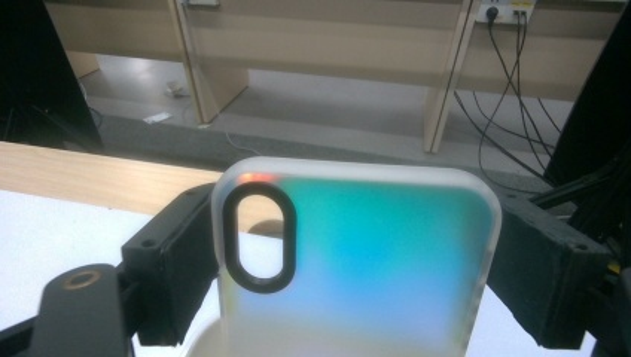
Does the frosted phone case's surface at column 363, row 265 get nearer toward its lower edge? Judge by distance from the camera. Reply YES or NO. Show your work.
Normal (right, down, forward): [-0.04, 0.35, -0.94]
Result: NO
